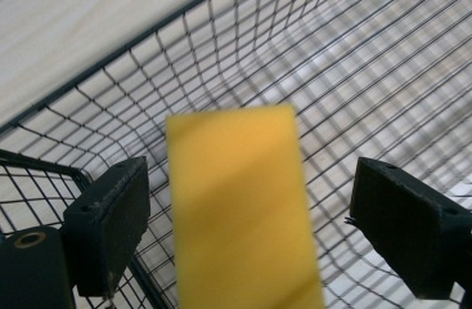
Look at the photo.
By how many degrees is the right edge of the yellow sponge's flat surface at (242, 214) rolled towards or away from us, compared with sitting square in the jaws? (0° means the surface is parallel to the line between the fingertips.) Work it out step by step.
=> Normal (right, down, forward): x=0.03, y=-0.20, z=-0.98
Line between the fingertips: x=1.00, y=0.00, z=0.03
Result: 0°
